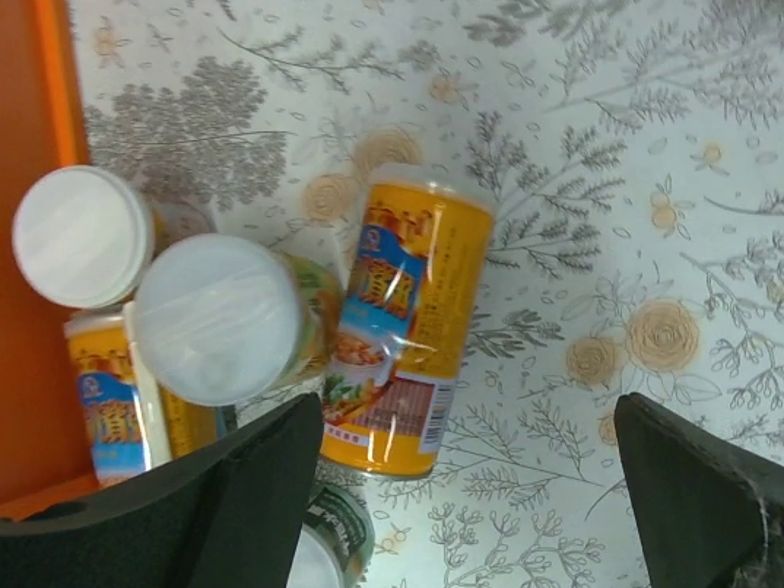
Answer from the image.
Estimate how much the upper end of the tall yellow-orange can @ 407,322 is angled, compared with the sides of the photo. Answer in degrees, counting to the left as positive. -12
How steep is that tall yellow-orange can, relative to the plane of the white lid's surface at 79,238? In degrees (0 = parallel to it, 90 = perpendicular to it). 2 degrees
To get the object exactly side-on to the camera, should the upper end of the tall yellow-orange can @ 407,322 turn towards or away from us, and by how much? turn it 3 degrees away from us
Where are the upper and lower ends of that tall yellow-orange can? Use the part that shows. 439,171 and 375,473
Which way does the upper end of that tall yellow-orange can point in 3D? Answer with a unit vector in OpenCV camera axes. x=0.21, y=-0.98, z=0.00
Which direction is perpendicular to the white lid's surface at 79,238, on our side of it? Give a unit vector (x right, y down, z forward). x=-0.19, y=0.00, z=-0.98
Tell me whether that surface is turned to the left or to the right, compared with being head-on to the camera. left
